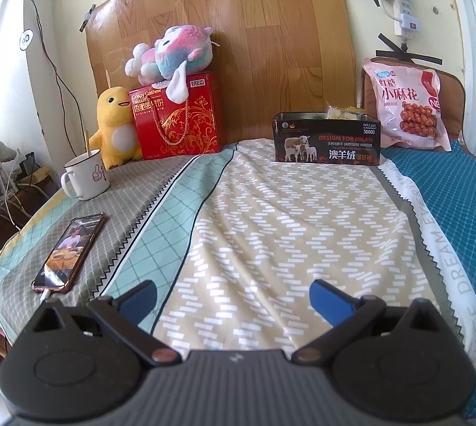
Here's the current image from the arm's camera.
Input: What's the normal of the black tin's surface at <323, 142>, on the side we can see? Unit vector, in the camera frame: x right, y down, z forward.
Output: [-0.27, 0.49, -0.83]
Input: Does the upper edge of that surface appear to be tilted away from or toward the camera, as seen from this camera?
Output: Toward the camera
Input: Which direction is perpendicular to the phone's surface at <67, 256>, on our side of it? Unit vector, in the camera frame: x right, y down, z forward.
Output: [-0.11, -0.83, -0.55]
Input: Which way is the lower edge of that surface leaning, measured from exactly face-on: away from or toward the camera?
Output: Toward the camera
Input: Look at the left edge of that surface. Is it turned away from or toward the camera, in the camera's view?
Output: Away from the camera
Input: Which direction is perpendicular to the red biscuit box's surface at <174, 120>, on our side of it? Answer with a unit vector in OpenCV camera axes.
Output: [-0.12, 0.52, -0.85]
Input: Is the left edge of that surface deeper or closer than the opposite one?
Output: Deeper
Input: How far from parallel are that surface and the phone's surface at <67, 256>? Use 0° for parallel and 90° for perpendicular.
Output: 87 degrees
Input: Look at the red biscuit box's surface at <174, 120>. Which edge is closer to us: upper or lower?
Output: The upper edge
